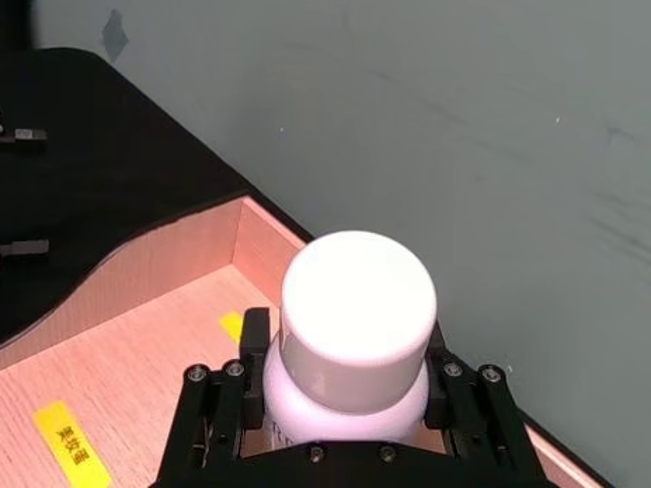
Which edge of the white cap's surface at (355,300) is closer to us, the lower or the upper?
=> the lower edge
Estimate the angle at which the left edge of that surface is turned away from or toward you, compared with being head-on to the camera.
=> 6 deg toward me
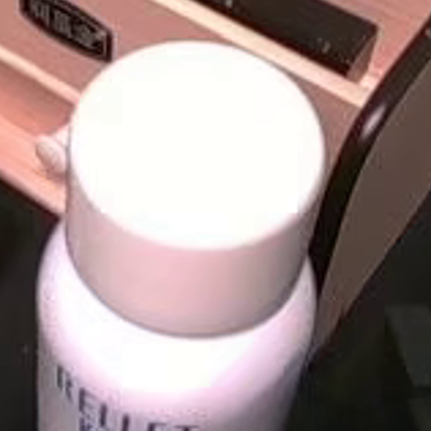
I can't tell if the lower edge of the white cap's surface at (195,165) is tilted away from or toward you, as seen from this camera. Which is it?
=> toward me
